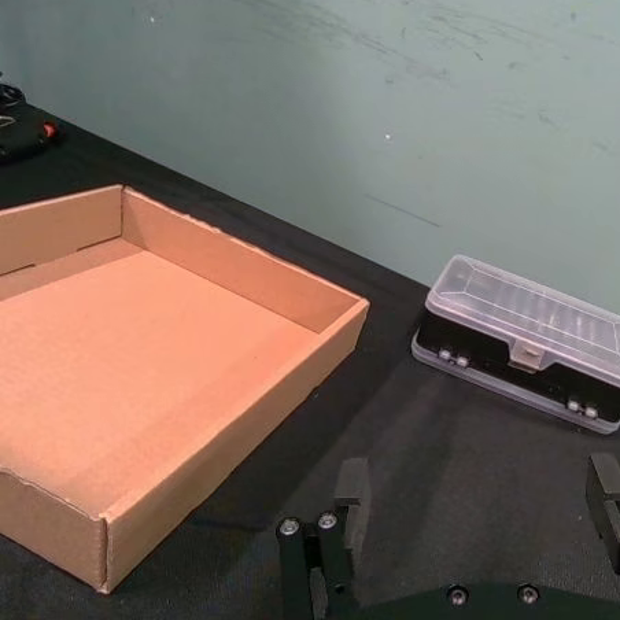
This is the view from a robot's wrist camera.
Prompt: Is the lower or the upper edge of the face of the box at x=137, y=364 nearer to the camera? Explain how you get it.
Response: Normal (right, down, forward): x=0.19, y=-0.82, z=-0.54
Result: lower

